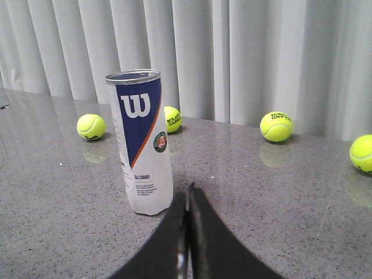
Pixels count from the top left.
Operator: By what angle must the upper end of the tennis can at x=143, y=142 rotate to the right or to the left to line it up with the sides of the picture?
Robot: Turn it 10 degrees right.
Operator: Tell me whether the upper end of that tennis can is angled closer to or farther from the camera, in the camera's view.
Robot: Closer.
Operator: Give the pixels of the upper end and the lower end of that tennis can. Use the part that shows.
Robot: x=131, y=70 and x=155, y=214
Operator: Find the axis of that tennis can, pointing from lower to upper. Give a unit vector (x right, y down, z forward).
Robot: [-0.08, -0.89, -0.46]
